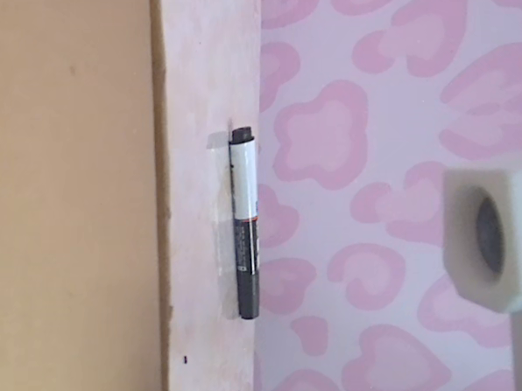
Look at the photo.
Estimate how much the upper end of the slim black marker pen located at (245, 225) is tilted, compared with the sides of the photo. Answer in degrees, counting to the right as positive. -2
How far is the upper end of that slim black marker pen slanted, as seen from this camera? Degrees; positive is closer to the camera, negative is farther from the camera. 17
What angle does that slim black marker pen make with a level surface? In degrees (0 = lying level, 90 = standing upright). 1 deg.
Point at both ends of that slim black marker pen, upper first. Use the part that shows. (241, 127) and (249, 319)
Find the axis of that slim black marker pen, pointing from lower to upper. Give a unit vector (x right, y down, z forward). (-0.08, -0.97, -0.25)
